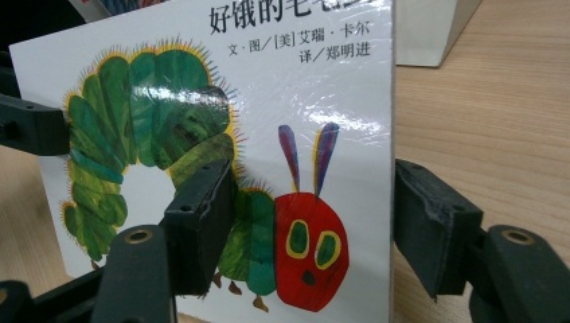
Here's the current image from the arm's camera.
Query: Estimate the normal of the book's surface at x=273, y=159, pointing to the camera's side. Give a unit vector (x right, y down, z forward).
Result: (-0.47, 0.16, -0.87)
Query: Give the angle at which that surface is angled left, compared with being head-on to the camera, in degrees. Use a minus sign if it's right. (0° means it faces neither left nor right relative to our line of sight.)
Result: 31
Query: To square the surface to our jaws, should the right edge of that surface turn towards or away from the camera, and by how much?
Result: Turn it away from the camera by 28 degrees
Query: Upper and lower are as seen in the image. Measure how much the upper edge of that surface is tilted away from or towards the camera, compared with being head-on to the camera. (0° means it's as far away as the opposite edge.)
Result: Towards by 10 degrees
